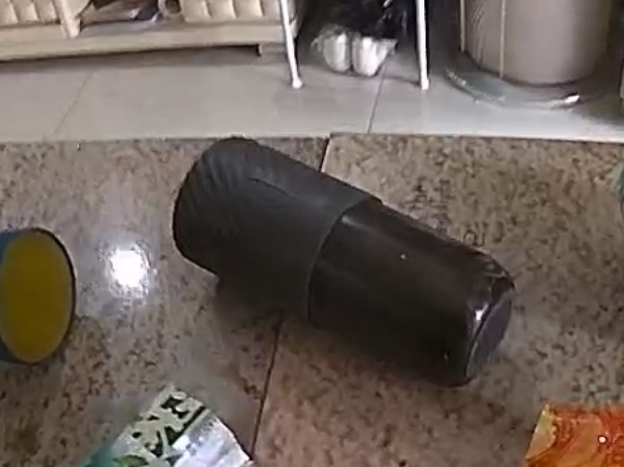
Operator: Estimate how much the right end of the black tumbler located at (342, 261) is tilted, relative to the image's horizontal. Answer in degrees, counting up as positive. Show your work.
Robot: Ends: right (500, 342); left (185, 179)
Result: -27
